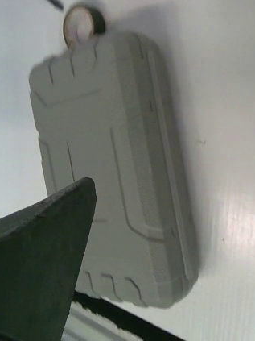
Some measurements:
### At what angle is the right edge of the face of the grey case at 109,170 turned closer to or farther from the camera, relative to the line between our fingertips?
Closer by 31°

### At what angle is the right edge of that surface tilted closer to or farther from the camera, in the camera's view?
Closer by 45°

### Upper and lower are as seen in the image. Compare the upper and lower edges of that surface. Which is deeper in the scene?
Lower

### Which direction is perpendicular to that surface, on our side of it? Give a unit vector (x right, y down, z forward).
(-0.66, 0.19, -0.73)

